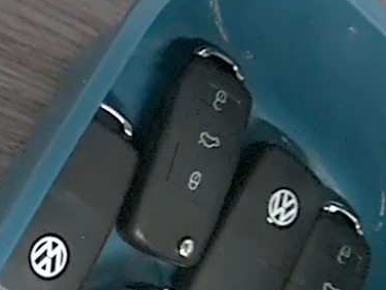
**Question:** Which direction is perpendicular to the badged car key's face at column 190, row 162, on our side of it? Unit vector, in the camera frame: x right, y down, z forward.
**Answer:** x=0.60, y=-0.01, z=-0.80

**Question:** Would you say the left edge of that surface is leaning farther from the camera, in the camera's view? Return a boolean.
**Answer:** false

